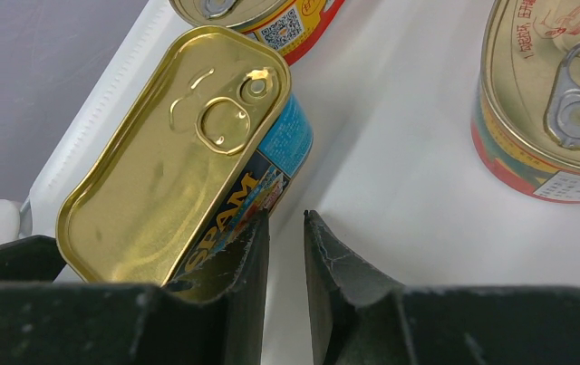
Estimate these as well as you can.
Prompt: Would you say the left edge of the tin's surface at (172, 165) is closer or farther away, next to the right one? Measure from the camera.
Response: farther away

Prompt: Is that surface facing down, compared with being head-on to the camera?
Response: no

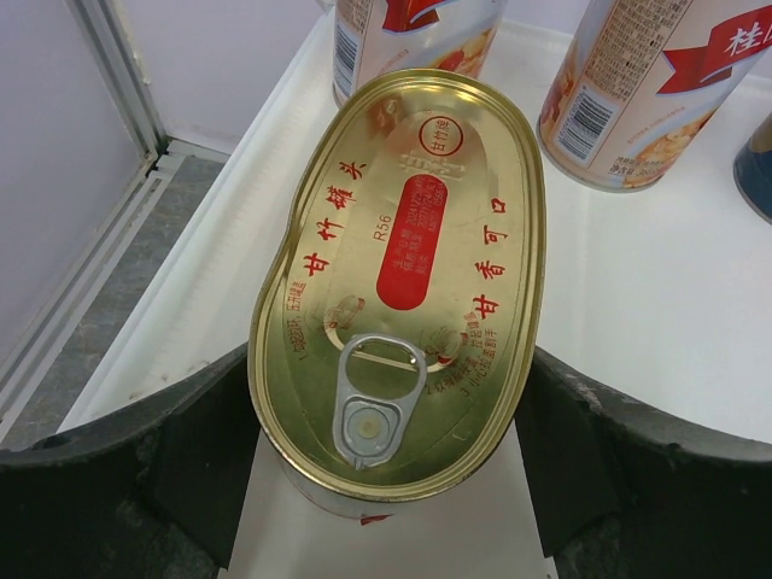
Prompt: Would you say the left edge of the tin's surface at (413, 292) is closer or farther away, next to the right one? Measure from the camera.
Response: closer

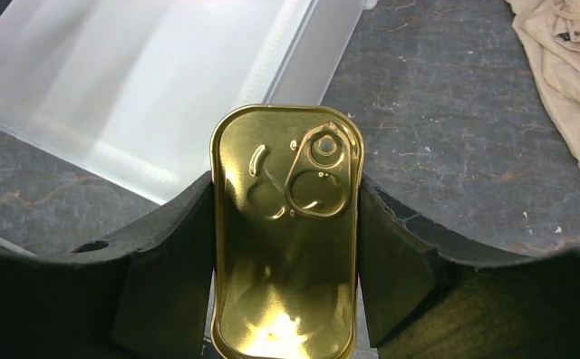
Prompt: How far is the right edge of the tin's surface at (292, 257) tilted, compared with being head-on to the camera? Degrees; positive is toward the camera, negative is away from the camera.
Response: 4

